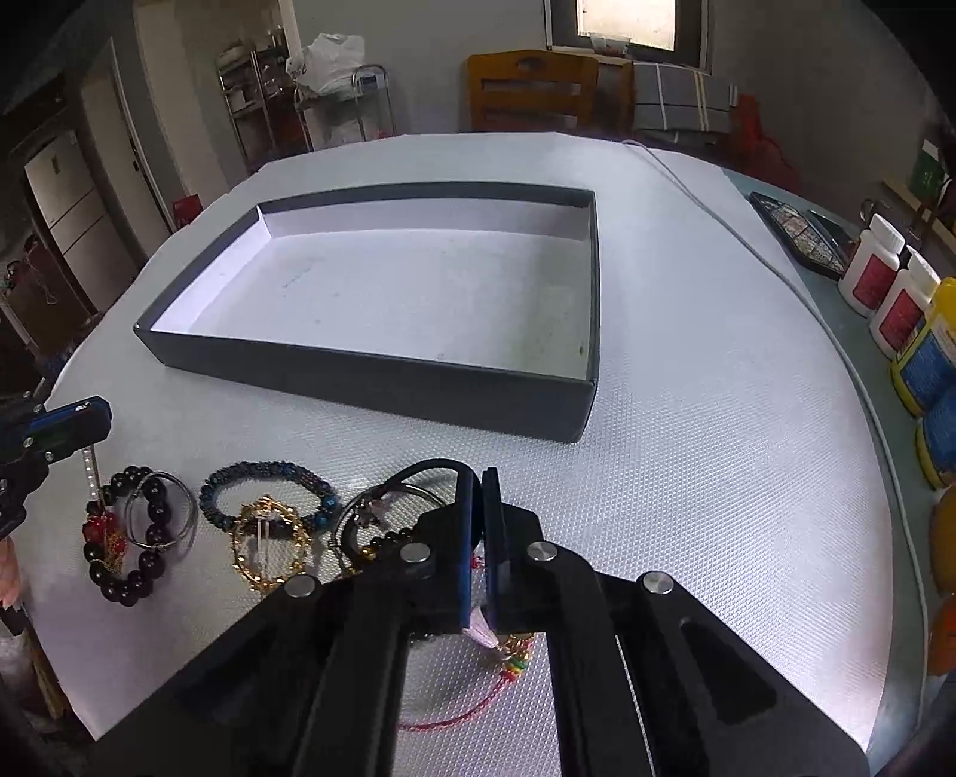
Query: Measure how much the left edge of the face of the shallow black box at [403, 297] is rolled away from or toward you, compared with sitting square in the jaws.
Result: away from me by 5 degrees
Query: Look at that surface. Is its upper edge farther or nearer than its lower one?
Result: farther
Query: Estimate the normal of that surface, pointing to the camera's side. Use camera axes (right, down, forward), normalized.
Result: (-0.07, -0.60, -0.80)
